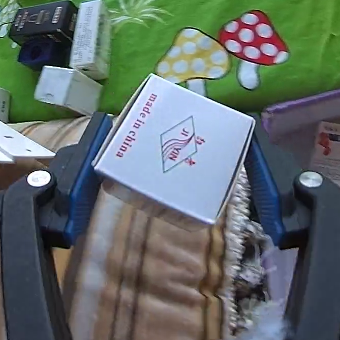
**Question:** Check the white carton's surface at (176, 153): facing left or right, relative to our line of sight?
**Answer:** right

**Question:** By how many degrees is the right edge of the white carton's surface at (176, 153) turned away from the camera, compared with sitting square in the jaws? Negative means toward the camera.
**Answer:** 8

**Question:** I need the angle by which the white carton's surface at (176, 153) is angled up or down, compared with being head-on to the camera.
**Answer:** up by 20°

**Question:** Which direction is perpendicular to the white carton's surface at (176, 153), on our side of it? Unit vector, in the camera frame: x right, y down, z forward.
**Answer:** [0.12, -0.29, -0.95]

